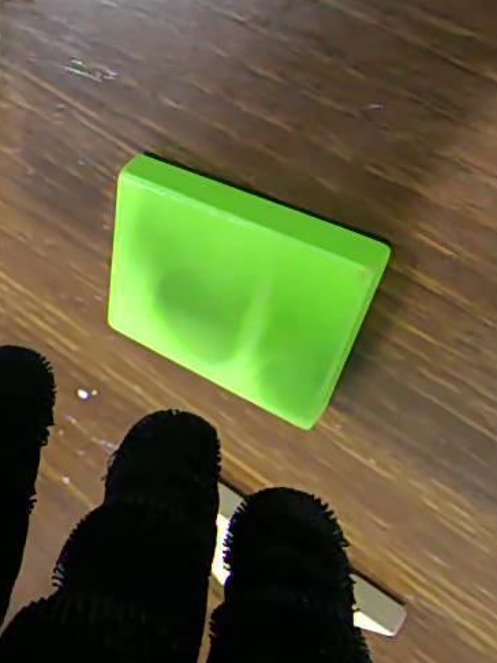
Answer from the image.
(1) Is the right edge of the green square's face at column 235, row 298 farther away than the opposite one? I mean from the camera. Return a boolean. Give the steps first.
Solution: Normal (right, down, forward): x=-0.45, y=0.62, z=-0.64
Result: False
